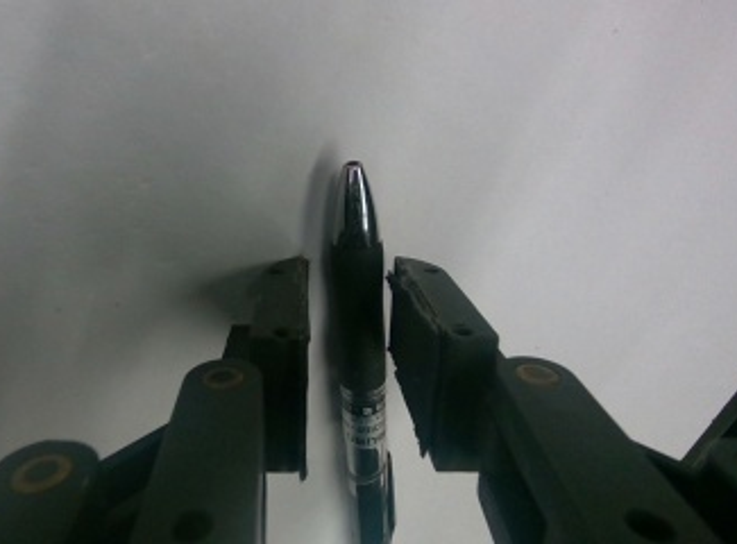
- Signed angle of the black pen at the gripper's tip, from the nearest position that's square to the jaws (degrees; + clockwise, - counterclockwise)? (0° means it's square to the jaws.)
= -6
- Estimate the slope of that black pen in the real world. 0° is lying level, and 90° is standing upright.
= 2 degrees
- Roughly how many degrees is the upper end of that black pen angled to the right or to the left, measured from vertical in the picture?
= to the left by 3 degrees
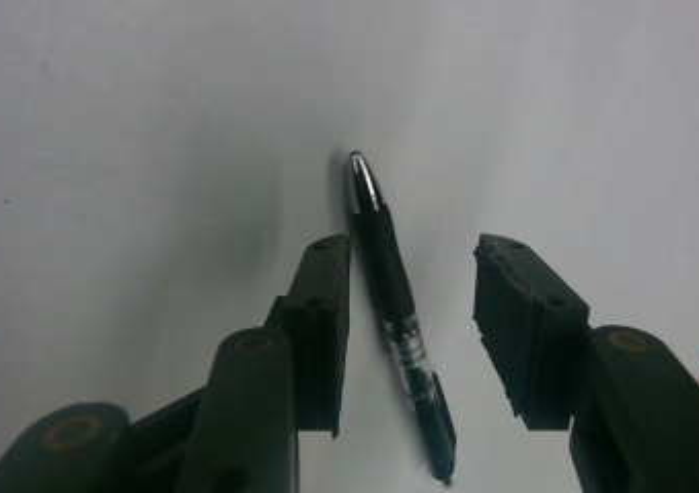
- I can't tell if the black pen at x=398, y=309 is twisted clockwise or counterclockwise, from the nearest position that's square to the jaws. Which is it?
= counterclockwise
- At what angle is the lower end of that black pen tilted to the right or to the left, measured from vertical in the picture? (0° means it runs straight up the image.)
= to the right by 17 degrees
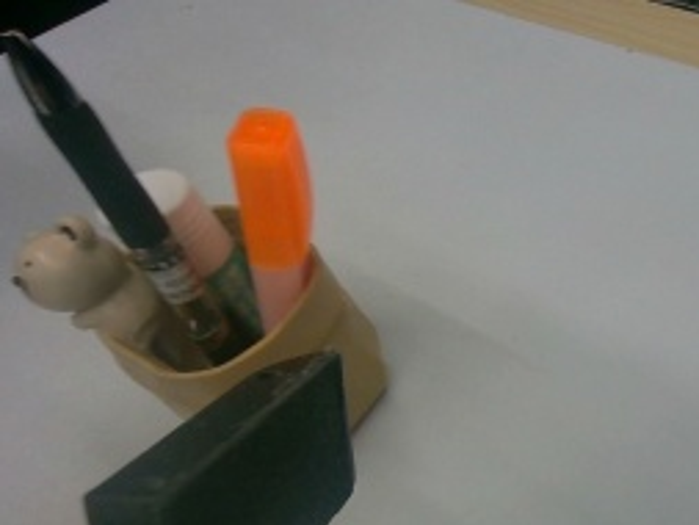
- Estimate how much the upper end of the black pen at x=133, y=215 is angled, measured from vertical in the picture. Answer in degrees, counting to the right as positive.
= -34
